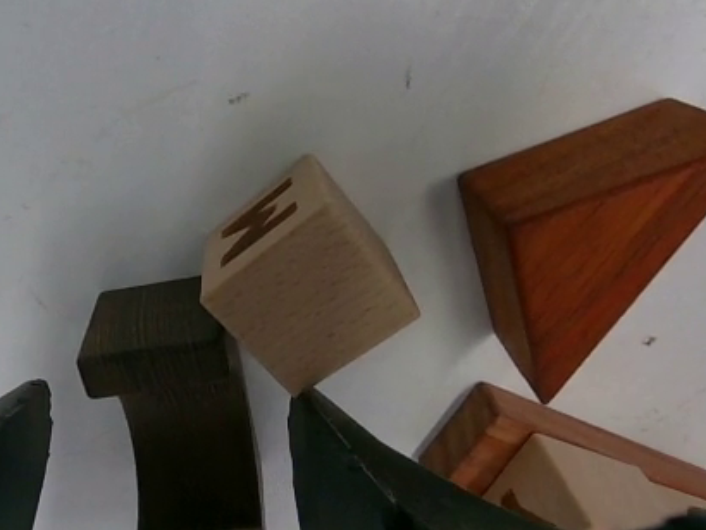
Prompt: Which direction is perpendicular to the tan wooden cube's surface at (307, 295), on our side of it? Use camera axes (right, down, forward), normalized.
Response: (0.18, 0.41, -0.89)

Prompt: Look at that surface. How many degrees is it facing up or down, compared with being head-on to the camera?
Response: 27° down

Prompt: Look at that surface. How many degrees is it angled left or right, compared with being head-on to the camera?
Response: 8° right

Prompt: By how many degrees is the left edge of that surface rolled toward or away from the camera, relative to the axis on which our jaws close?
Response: 1° away

